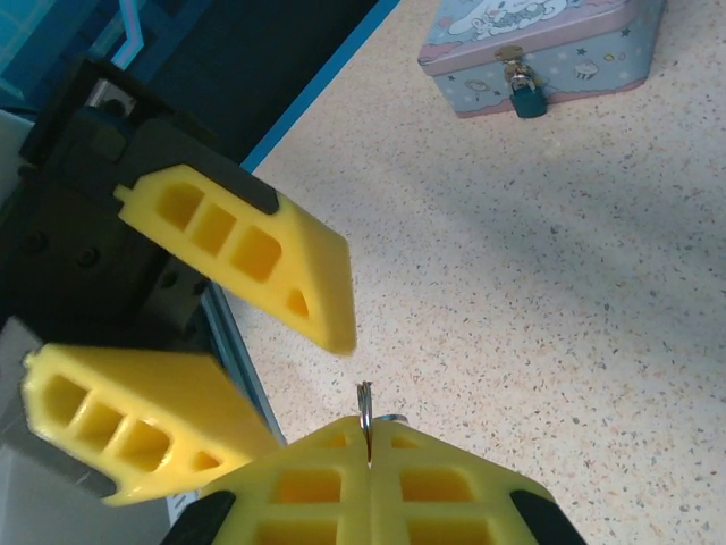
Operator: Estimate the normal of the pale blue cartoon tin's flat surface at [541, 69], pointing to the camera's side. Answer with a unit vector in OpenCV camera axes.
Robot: [-0.33, 0.91, -0.24]
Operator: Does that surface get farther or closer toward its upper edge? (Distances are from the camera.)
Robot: Closer
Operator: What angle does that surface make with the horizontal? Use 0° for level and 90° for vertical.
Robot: 87°
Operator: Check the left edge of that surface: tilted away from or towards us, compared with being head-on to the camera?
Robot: Away
